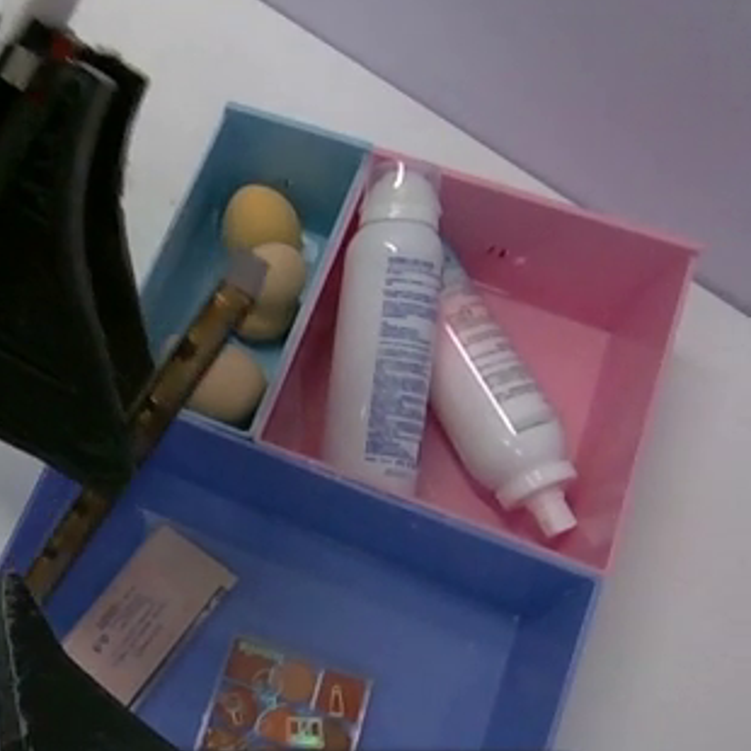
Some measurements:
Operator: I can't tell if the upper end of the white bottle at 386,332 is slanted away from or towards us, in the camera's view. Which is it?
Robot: away
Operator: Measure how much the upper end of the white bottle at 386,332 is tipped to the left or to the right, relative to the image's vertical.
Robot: 7° right
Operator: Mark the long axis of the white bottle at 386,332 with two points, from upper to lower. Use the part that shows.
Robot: 404,165 and 367,491
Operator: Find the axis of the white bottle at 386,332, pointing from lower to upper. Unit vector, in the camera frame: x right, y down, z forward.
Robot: (0.09, -0.98, 0.20)
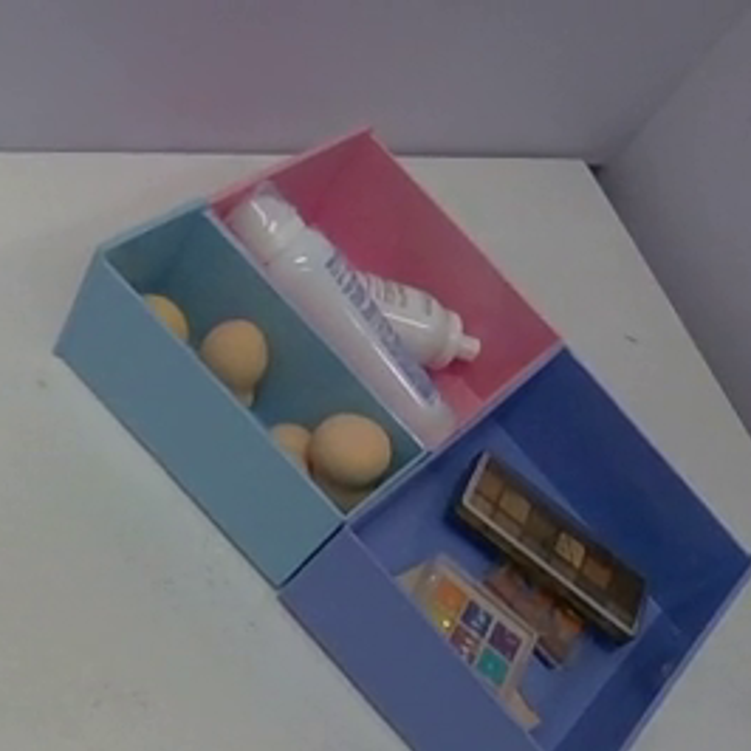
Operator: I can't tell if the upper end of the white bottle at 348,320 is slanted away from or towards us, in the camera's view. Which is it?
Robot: towards
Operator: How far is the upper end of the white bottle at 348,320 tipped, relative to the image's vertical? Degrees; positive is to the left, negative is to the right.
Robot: 40
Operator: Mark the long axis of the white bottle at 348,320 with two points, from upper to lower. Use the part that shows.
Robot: 245,197 and 446,438
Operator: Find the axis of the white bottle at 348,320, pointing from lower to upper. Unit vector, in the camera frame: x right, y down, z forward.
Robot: (-0.64, -0.73, -0.24)
